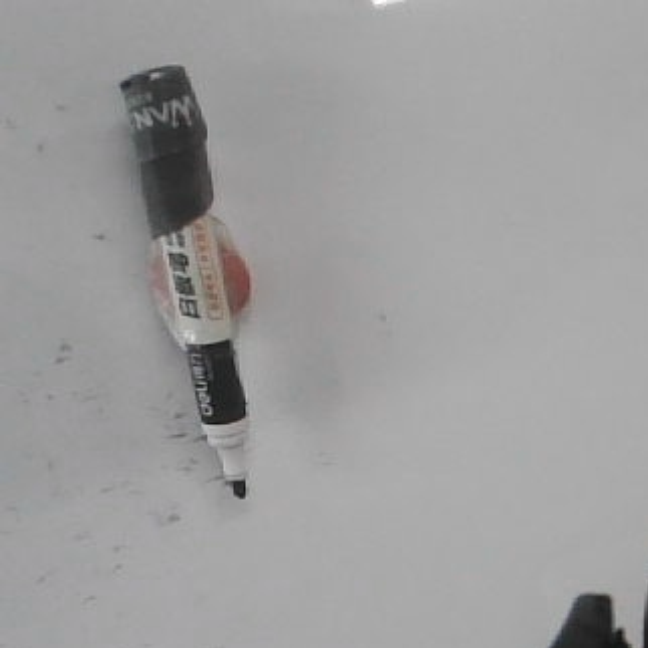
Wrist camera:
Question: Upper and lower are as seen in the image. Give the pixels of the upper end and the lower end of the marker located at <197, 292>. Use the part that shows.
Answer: <152, 67> and <239, 499>

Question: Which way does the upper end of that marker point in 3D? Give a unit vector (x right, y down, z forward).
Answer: [-0.12, -0.95, -0.29]

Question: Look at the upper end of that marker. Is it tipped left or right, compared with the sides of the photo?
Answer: Left.

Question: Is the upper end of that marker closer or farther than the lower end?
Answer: Closer.

